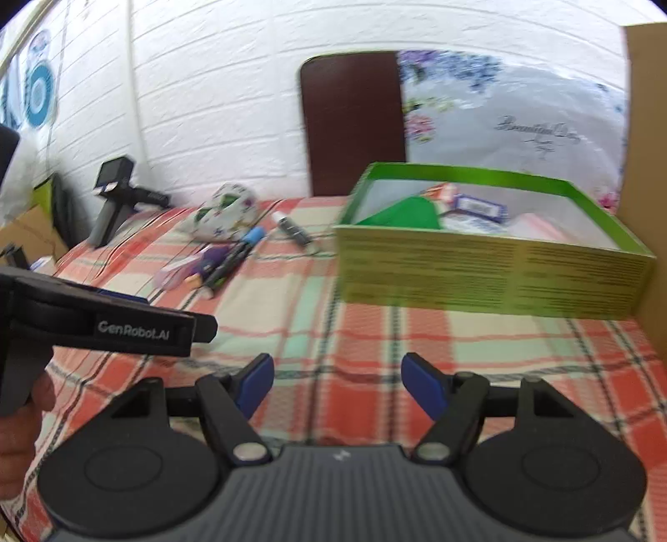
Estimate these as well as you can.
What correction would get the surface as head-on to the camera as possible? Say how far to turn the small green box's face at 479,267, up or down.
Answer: Turn it 32 degrees up.
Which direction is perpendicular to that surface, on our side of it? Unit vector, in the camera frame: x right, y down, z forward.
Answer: (-0.25, 0.54, -0.80)
